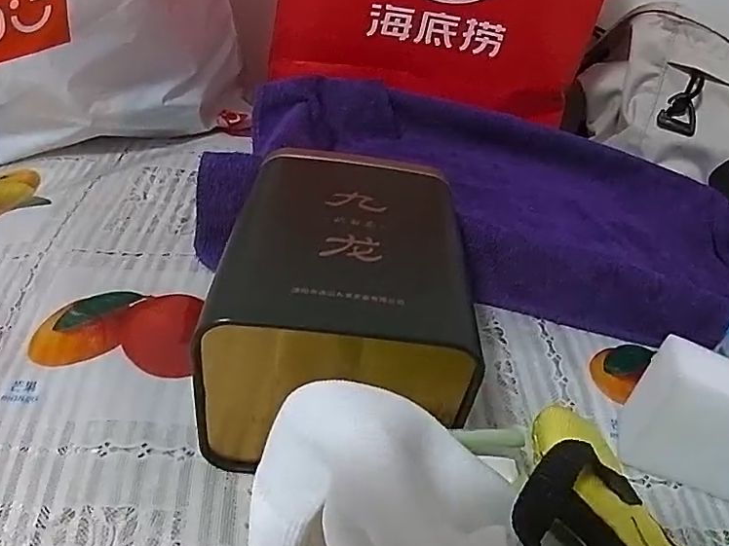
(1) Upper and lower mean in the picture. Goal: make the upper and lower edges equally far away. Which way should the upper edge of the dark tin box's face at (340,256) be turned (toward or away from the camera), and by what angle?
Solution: Turn it toward the camera by 57 degrees.
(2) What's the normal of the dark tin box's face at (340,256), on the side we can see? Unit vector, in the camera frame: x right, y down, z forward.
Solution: [0.15, -0.82, -0.56]
